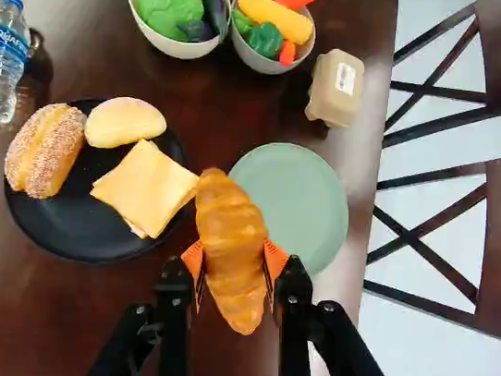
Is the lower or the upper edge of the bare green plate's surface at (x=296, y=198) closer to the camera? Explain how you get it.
Normal (right, down, forward): [0.30, -0.17, -0.94]
Result: lower

